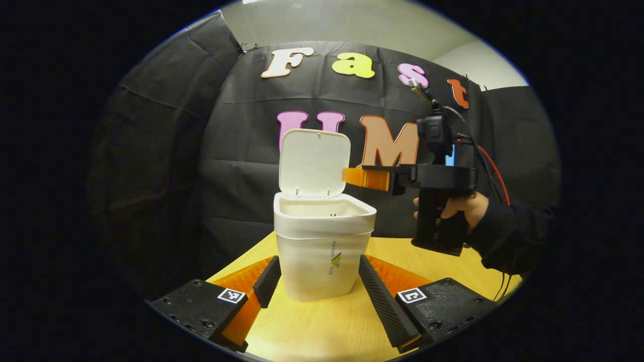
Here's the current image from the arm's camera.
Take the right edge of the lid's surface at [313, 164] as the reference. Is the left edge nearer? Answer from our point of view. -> Yes.
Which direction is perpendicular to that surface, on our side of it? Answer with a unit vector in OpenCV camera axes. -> [0.28, 0.24, -0.93]
